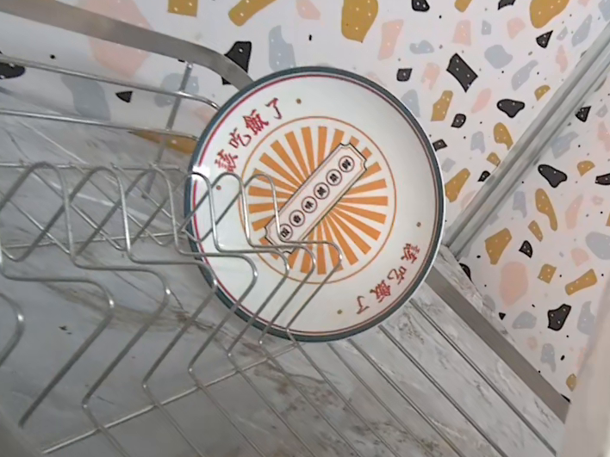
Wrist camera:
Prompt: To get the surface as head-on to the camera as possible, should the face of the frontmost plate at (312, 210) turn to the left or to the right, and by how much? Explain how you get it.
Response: Normal (right, down, forward): (-0.32, -0.19, -0.93)
Result: turn it 18° to the right

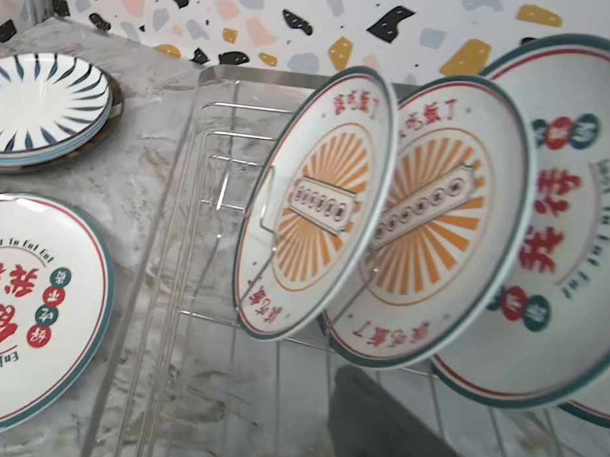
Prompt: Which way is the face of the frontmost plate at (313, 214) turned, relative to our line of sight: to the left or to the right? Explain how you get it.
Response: Normal (right, down, forward): (-0.83, -0.37, -0.42)
Result: to the left

